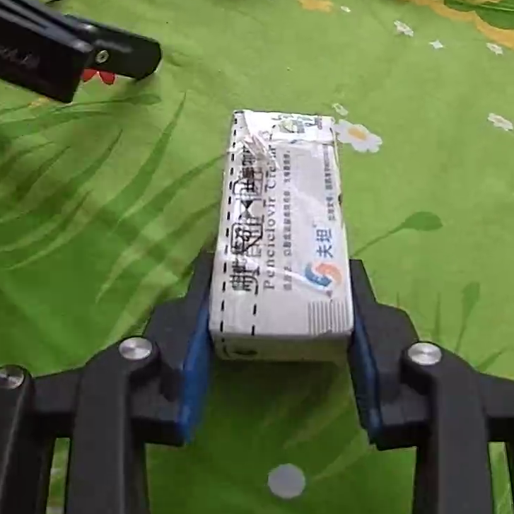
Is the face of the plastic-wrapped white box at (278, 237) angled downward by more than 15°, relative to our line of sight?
no
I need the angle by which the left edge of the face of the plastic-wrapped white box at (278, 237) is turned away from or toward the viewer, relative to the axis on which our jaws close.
toward by 2°
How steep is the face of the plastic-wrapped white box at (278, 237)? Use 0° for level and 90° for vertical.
3°
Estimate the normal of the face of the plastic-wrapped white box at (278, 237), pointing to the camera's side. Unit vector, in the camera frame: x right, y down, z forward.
x=-0.02, y=-0.48, z=-0.88
